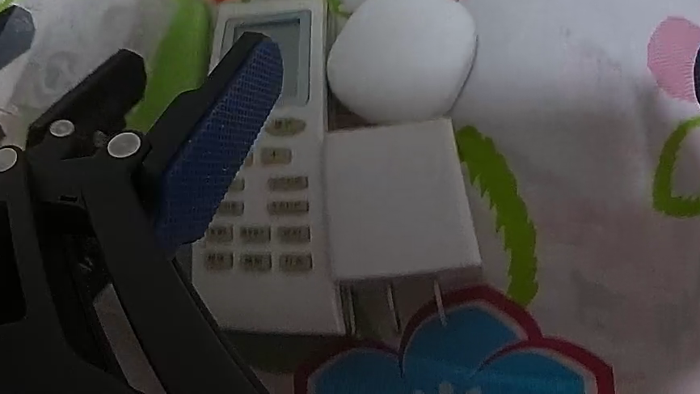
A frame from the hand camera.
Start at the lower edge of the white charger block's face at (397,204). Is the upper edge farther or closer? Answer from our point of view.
Farther
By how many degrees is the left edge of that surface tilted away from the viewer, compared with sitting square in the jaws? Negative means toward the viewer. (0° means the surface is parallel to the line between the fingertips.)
6
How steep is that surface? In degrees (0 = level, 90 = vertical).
4 degrees
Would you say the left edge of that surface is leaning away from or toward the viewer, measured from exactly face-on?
Away
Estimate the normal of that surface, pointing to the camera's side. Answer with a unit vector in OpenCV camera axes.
(-0.31, -0.31, -0.90)
